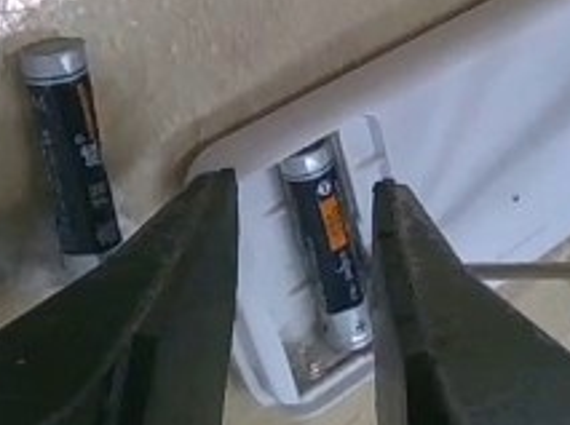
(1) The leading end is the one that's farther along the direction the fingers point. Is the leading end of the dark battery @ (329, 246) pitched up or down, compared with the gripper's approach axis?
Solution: up
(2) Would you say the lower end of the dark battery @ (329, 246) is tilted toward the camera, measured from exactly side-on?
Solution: no
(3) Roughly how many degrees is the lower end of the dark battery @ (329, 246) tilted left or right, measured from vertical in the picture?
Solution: right by 14°
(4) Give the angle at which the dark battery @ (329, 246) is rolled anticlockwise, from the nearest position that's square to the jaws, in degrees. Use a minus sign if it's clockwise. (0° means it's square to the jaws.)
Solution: 13
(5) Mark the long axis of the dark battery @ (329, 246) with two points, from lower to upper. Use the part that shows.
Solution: (356, 350) and (304, 146)
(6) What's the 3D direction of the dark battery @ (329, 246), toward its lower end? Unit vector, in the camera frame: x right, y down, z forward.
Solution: (0.23, 0.82, 0.52)
